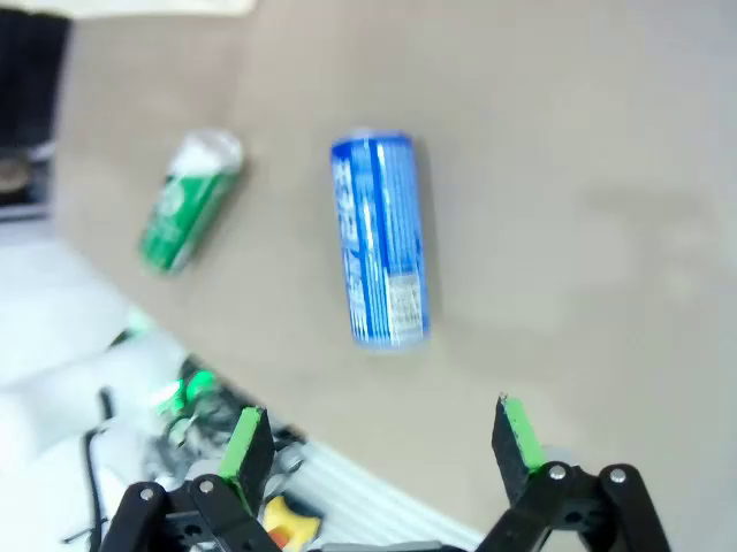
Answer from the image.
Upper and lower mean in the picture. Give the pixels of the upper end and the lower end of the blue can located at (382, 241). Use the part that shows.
(371, 133) and (392, 348)
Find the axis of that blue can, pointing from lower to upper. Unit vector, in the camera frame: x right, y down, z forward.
[-0.10, -0.98, -0.18]
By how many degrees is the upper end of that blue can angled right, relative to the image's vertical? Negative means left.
-5
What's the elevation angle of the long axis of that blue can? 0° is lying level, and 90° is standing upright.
1°
